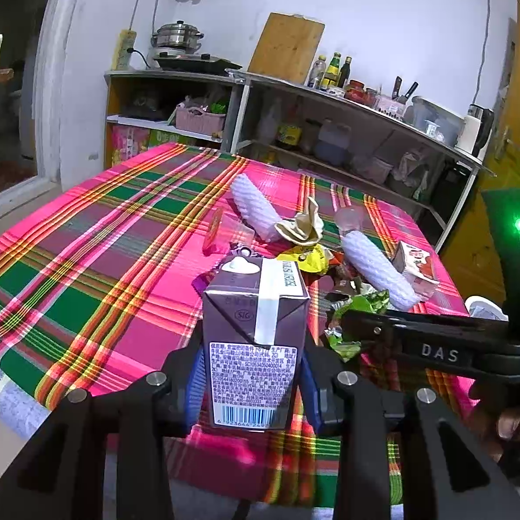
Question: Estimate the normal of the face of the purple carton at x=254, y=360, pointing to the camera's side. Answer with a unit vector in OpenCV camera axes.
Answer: [-0.03, 0.16, -0.99]

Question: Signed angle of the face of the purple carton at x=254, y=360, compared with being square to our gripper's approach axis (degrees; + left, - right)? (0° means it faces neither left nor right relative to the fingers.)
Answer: 4

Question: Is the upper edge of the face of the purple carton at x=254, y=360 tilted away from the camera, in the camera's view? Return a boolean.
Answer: false

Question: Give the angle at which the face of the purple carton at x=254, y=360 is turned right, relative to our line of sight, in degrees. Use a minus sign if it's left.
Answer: -4

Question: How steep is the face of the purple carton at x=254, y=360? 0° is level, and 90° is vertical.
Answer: 64 degrees

